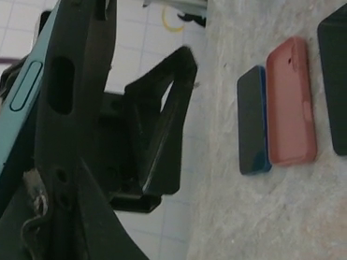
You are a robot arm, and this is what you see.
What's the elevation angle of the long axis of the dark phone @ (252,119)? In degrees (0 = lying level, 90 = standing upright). 1°.
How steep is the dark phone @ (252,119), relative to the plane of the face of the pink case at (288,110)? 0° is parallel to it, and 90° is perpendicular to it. 1°.
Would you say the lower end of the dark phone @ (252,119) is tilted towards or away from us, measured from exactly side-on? Towards.
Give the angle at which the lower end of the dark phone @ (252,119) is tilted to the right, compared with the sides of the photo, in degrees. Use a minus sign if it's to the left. 2
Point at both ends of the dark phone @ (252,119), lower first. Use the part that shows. (253,175) and (250,65)
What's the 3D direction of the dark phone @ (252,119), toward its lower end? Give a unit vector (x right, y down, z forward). [-0.08, 0.97, -0.25]
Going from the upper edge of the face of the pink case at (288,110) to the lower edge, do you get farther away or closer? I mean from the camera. Closer.
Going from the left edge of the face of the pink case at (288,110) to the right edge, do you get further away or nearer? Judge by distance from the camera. Nearer.
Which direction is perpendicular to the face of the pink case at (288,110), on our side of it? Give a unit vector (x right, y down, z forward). [-0.95, -0.18, -0.27]
